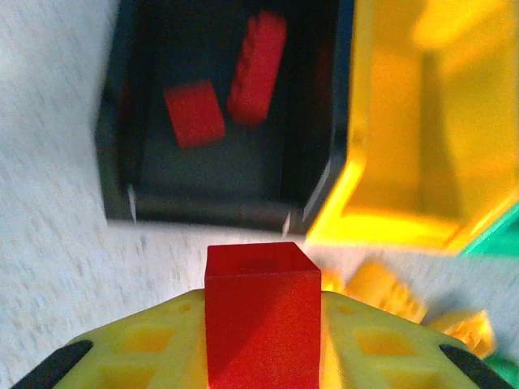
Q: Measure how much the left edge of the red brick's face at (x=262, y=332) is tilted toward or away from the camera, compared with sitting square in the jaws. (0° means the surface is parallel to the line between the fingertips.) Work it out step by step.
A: Normal (right, down, forward): [0.14, 0.03, -0.99]
Line between the fingertips: [1.00, 0.00, -0.02]
Result: toward by 9 deg
